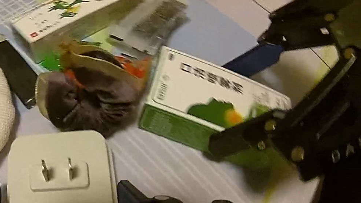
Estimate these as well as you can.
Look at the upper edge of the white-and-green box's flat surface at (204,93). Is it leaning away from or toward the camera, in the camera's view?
away from the camera
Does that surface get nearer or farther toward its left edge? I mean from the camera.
nearer
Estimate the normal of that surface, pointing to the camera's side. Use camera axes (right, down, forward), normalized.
(0.30, -0.53, -0.79)
